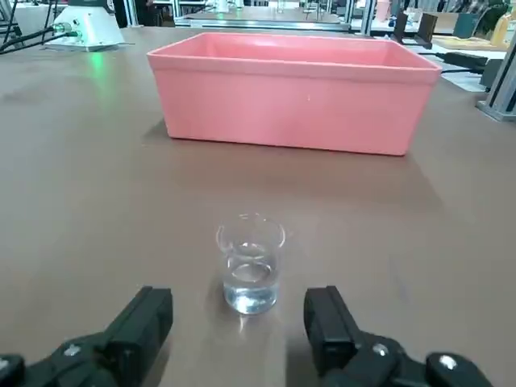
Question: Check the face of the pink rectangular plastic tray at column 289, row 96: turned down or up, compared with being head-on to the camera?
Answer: down

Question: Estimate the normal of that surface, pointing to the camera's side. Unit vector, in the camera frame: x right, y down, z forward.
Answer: [-0.14, 0.61, -0.78]

